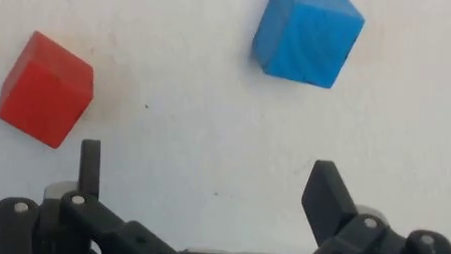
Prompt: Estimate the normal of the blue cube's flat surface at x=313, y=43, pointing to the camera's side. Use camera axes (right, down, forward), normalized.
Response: x=0.14, y=0.48, z=-0.87

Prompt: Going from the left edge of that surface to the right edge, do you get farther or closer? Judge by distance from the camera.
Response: farther

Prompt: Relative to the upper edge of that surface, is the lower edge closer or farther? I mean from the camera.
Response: farther

